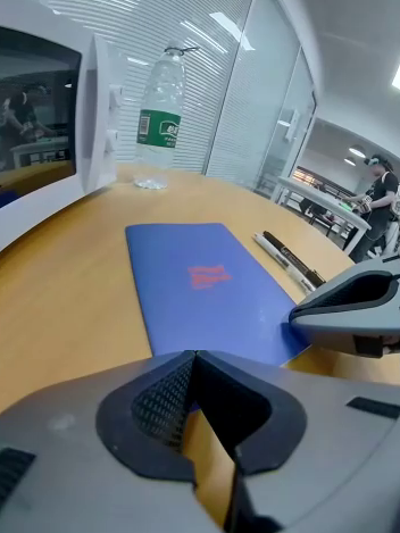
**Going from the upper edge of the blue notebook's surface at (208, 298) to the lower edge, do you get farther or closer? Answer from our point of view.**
Closer.

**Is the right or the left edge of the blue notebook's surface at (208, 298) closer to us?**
Left.

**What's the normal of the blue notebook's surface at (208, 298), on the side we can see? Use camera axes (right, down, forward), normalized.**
[0.24, -0.75, -0.62]

